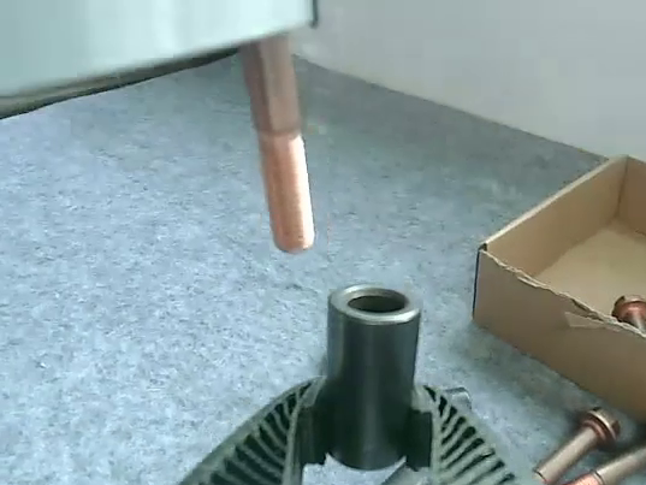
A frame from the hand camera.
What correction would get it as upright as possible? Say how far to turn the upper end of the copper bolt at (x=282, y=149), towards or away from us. Turn it 6° towards us.
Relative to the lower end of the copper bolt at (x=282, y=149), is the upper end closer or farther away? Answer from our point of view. Closer.
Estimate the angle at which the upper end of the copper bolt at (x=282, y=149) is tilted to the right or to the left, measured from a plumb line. 1° to the left.
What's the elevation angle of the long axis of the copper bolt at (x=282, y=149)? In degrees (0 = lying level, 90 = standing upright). 84°.
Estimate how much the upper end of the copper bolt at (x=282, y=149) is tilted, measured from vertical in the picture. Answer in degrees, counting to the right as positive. -9
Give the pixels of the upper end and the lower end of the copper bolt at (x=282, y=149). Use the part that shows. (x=264, y=36) and (x=298, y=251)
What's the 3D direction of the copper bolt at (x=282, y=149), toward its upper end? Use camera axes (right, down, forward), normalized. (-0.11, -0.88, -0.45)
